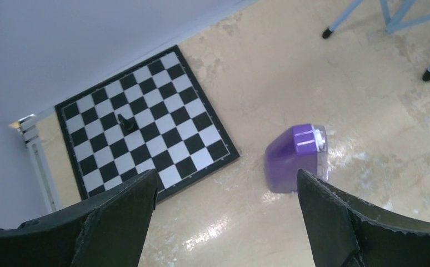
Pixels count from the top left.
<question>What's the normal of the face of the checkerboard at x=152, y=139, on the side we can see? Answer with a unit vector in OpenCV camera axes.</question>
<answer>[-0.18, -0.32, -0.93]</answer>
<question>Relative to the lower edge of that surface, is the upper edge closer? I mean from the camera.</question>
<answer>No.</answer>
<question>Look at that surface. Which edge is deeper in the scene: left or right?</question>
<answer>Left.</answer>
